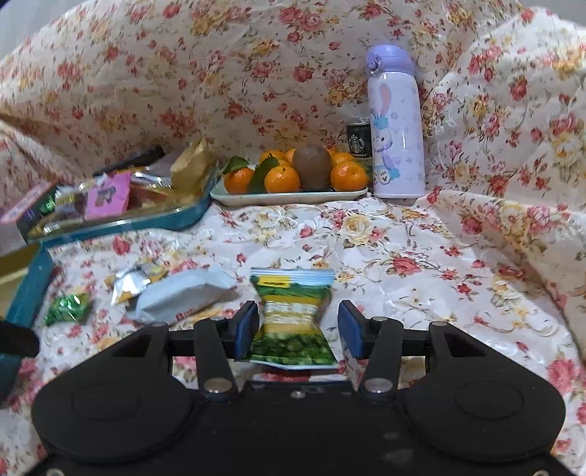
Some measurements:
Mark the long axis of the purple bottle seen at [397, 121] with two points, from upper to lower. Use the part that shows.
[388, 44] and [399, 199]

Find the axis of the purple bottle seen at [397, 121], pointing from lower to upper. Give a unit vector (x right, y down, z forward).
(-0.03, -0.98, -0.19)

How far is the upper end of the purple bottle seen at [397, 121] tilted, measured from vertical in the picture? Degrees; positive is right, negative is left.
-4

